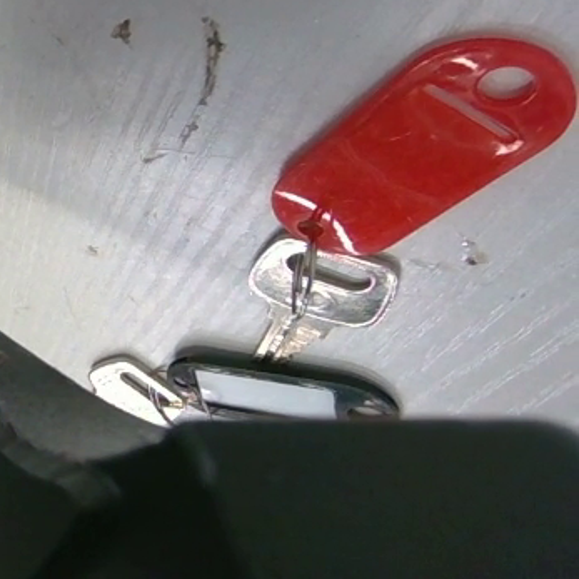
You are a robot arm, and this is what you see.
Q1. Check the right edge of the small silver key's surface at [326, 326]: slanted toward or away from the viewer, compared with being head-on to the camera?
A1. Toward.

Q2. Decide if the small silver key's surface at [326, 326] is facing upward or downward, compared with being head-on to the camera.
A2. Down.

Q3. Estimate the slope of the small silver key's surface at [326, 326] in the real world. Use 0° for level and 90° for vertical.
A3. 3°.

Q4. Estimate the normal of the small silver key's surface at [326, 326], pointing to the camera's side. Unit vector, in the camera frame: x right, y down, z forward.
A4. (-0.16, 0.72, -0.68)

